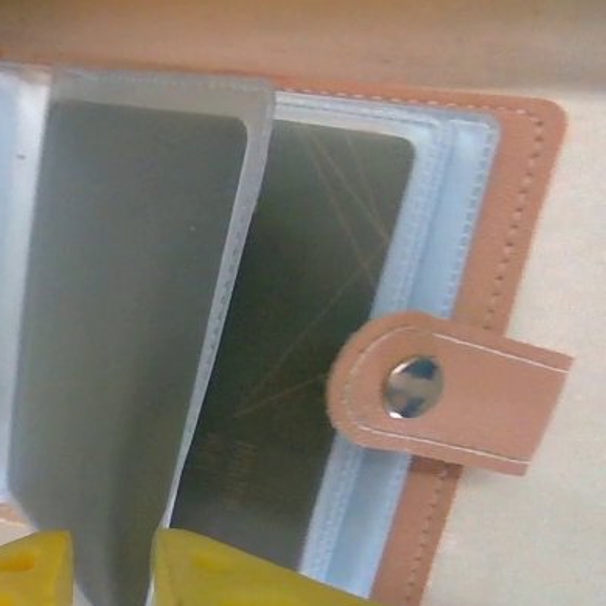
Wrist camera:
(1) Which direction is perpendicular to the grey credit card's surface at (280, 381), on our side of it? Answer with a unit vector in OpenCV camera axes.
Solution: x=0.04, y=0.16, z=-0.99
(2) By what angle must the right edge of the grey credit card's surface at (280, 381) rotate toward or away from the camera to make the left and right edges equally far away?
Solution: 0 degrees
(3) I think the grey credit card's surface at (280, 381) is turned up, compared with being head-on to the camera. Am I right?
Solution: No
